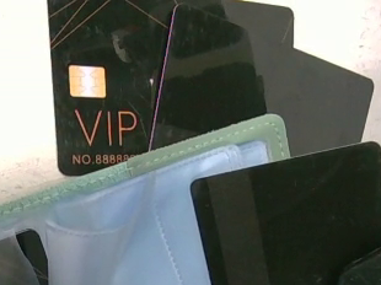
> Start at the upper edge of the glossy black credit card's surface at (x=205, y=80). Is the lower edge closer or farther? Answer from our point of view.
Closer
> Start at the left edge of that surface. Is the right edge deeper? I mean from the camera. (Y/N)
Y
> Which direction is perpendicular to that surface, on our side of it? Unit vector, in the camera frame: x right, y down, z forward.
[0.49, -0.12, -0.86]
